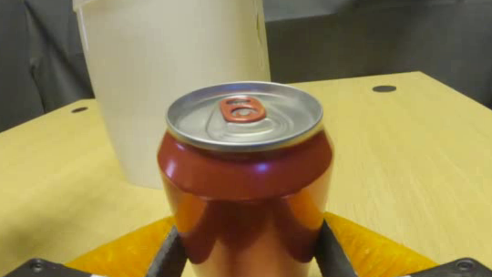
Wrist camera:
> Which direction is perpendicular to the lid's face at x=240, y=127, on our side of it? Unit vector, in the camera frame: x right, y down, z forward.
[-0.04, -0.81, -0.59]
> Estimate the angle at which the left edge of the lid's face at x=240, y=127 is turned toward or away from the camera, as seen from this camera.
5 degrees away from the camera.
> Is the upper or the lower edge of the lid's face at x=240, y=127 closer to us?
The lower edge.
